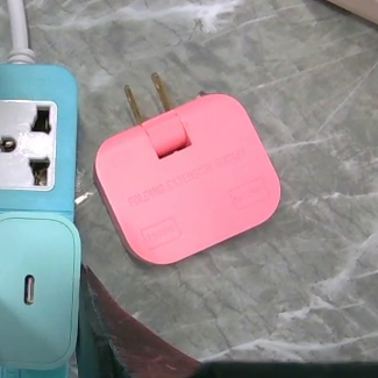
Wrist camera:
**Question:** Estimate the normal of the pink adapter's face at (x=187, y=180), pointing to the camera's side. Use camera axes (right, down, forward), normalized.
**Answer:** (0.24, -0.15, -0.96)

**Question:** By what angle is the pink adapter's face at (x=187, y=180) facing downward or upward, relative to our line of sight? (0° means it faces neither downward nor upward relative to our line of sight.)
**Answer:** up by 10 deg

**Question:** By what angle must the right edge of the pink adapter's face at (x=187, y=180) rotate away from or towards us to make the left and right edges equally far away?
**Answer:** turn it towards us by 14 deg

